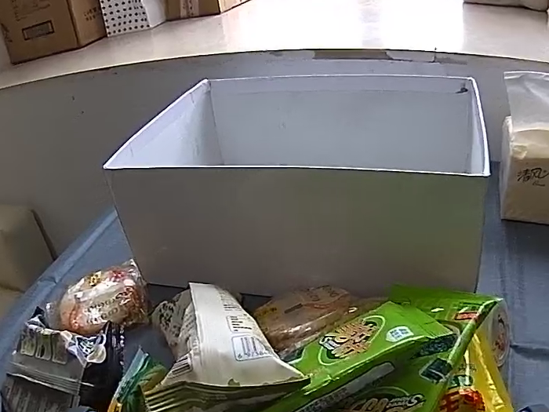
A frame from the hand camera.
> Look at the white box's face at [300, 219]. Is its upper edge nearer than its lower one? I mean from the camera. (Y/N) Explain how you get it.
Normal (right, down, forward): [-0.29, 0.54, -0.79]
Result: Y
